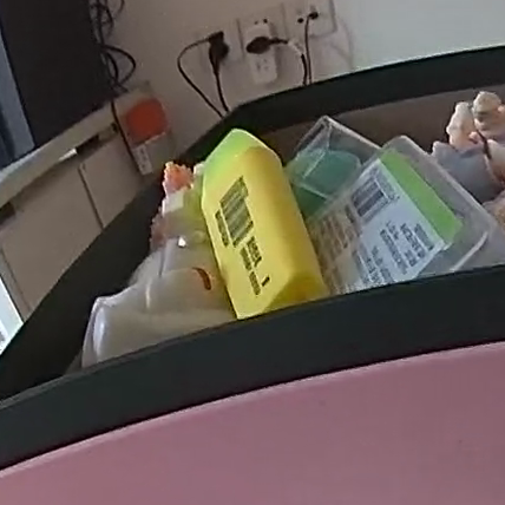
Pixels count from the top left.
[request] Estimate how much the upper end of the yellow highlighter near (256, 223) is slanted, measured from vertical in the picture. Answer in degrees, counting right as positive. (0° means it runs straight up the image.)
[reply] -20
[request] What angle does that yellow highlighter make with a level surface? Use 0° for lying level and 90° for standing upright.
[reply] 12 deg
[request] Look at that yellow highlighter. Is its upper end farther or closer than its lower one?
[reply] Farther
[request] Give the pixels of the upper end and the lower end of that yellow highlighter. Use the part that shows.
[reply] (224, 134) and (290, 312)
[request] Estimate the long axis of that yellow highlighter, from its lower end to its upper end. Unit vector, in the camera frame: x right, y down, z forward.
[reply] [-0.20, -0.49, 0.85]
